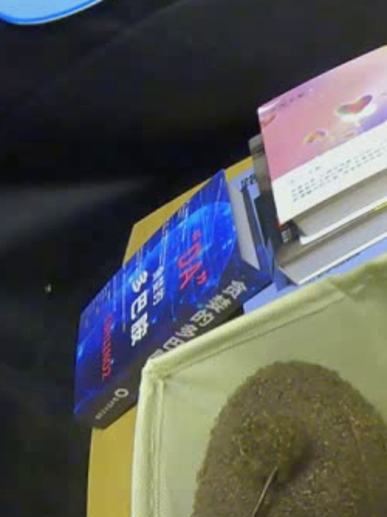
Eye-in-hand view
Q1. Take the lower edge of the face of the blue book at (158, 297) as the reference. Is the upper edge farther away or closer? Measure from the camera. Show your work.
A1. Normal (right, down, forward): (-0.77, -0.45, -0.45)
Result: Farther away.

